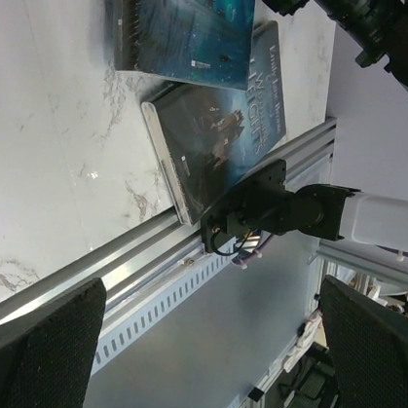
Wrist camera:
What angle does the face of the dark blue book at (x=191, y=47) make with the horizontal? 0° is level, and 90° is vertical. 6 degrees.
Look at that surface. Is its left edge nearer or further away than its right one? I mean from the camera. Nearer.
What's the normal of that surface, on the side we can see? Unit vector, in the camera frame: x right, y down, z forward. [0.70, 0.29, -0.65]
